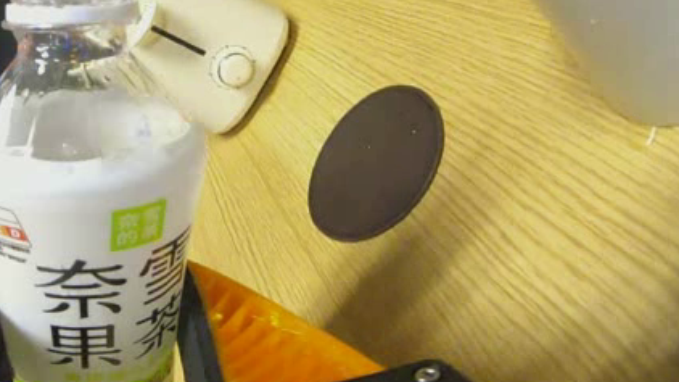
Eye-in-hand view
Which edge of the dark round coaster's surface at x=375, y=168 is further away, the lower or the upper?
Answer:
The upper edge
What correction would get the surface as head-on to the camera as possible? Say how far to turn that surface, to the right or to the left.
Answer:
Turn it 45° to the right
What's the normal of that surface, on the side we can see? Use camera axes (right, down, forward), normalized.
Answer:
[-0.69, -0.34, -0.64]
